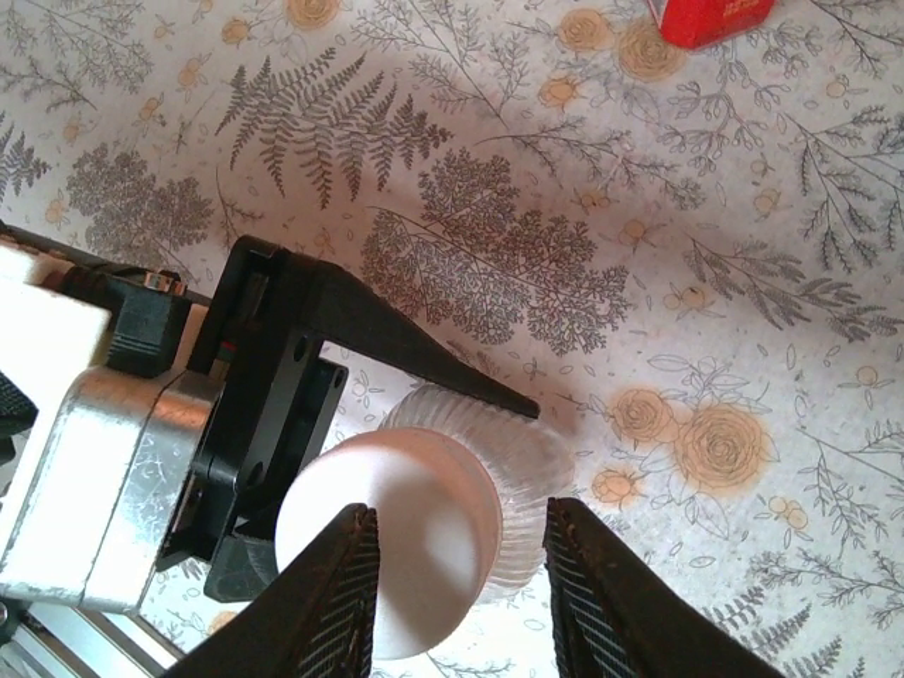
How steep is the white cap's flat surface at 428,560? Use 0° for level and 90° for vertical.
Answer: 6°.
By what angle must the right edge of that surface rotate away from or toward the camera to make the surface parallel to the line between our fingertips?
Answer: Turn it away from the camera by 8°.
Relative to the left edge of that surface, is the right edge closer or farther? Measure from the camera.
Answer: Closer.
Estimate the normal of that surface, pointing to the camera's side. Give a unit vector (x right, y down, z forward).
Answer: x=-0.15, y=-0.03, z=-0.99
